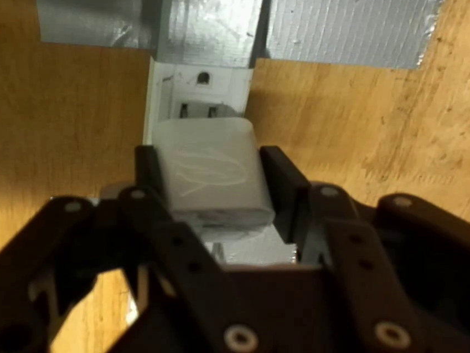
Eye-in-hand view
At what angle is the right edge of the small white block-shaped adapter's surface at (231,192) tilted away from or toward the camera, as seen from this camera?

Away by 5 degrees.

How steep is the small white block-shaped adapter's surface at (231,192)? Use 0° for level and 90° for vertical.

66 degrees.

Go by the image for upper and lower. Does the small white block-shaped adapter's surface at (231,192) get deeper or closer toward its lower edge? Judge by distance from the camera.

Closer.

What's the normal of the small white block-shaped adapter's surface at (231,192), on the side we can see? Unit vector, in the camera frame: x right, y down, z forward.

x=0.07, y=-0.60, z=-0.80

